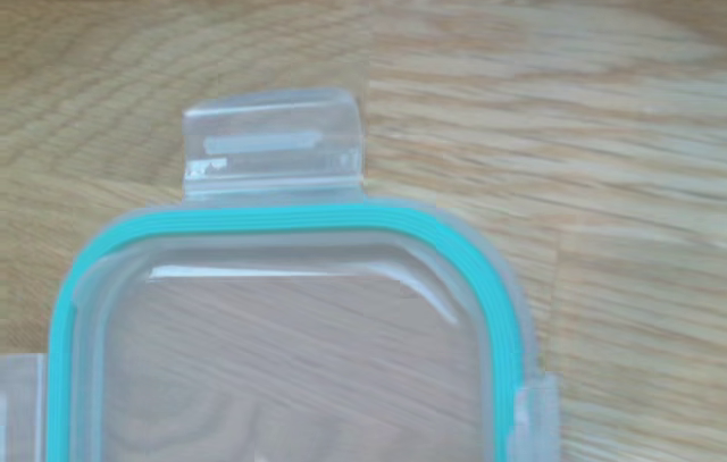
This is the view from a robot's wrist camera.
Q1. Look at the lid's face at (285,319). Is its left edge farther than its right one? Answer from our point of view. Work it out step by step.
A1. Normal (right, down, forward): [-0.33, -0.04, -0.94]
Result: Yes

